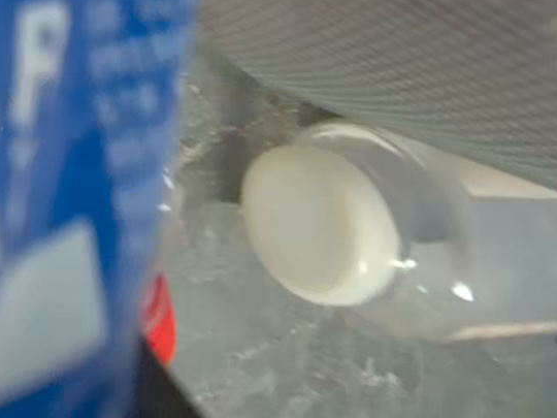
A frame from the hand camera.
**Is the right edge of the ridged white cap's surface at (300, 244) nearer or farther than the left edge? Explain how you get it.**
Normal (right, down, forward): [-0.56, 0.09, -0.82]
Result: Nearer

